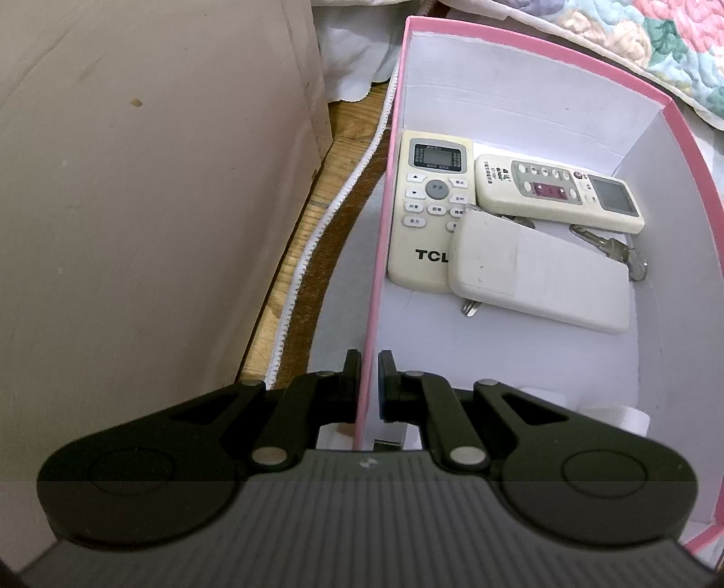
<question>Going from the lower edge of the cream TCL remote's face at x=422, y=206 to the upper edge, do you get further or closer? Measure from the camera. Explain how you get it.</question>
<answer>Normal (right, down, forward): x=-0.02, y=-0.28, z=-0.96
Result: Further.</answer>
